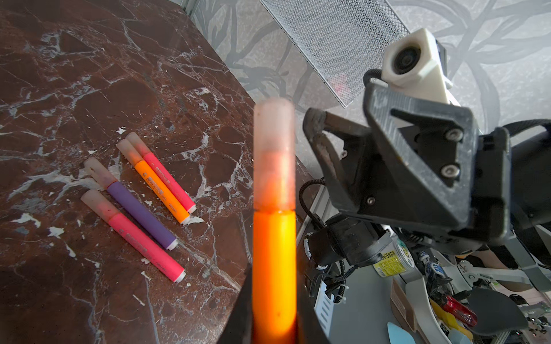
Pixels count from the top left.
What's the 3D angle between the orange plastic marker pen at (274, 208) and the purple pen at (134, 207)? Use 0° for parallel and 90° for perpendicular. 44 degrees
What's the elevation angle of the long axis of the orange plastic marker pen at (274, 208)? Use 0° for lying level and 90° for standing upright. 31 degrees
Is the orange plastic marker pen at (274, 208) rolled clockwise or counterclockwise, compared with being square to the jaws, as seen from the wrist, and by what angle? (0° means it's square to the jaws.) 0 degrees
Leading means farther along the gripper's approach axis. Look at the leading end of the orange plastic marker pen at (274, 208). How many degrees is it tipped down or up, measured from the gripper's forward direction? up by 61 degrees
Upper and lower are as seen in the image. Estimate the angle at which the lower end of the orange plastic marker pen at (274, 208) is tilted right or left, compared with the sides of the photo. 0 degrees
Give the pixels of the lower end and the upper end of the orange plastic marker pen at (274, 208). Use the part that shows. (275, 343) and (274, 98)
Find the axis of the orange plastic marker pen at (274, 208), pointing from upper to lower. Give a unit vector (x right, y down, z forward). x=0.00, y=1.00, z=-0.04
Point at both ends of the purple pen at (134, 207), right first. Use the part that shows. (175, 247) and (86, 160)
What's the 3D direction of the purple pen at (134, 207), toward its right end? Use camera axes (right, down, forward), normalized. x=0.69, y=0.72, z=0.11
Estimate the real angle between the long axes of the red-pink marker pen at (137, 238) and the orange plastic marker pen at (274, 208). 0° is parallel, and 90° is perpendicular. 46 degrees
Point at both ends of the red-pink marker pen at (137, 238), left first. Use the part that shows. (85, 192) and (182, 278)
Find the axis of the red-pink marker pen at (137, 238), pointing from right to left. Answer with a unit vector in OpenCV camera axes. x=-0.70, y=-0.70, z=-0.14
